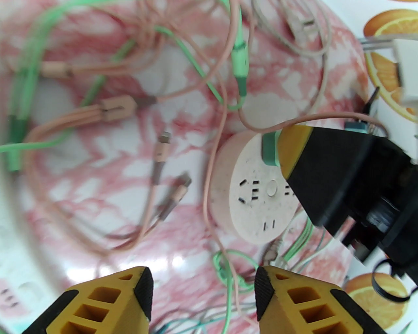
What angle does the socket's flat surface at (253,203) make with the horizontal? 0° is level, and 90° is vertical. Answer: 1°
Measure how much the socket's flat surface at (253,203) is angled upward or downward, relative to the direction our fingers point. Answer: Up by 21°
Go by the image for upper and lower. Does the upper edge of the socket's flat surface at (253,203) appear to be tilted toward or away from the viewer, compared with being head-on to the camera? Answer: Toward
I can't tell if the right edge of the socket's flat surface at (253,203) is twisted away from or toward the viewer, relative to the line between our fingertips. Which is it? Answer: Away
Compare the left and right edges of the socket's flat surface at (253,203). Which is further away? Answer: Right
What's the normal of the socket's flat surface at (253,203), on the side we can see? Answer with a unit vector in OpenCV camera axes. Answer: x=0.54, y=0.10, z=-0.84
